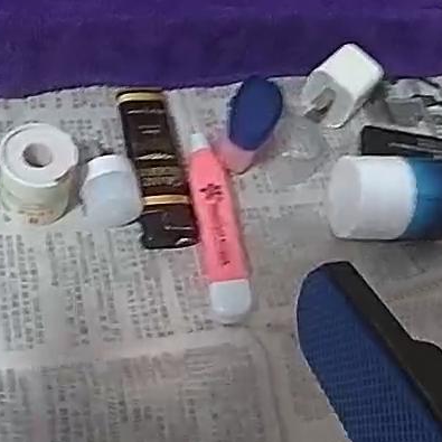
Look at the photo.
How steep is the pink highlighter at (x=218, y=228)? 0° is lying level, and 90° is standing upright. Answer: 3°.
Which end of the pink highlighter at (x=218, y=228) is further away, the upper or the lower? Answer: The upper end.
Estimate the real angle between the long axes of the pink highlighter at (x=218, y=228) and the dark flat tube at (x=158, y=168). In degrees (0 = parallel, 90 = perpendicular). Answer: 5°.
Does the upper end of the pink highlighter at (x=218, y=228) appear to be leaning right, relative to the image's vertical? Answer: No.
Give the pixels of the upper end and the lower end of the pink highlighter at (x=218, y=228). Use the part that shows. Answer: (x=199, y=134) and (x=235, y=322)
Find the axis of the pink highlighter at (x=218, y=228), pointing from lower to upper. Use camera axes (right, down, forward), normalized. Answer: x=-0.18, y=-0.84, z=0.51
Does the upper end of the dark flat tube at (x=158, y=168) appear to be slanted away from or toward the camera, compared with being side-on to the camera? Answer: Away from the camera.
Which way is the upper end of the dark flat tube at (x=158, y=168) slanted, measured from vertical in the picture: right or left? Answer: Left.
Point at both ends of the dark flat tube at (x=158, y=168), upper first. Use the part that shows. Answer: (x=137, y=87) and (x=177, y=249)
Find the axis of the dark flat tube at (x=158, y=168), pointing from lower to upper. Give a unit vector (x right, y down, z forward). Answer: x=-0.25, y=-0.85, z=0.46
